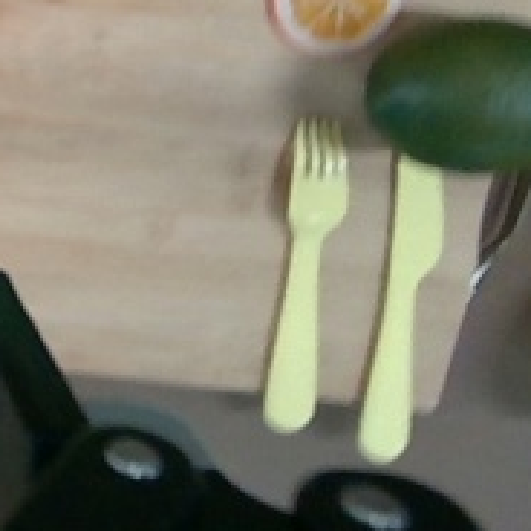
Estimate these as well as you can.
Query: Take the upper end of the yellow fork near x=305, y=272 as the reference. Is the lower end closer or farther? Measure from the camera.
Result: farther
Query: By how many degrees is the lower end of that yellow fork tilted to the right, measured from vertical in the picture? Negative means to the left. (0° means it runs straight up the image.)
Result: -8
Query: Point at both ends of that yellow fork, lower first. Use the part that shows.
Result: x=283, y=433 and x=325, y=119
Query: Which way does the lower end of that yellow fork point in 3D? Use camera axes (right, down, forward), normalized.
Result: [-0.16, 0.86, 0.49]
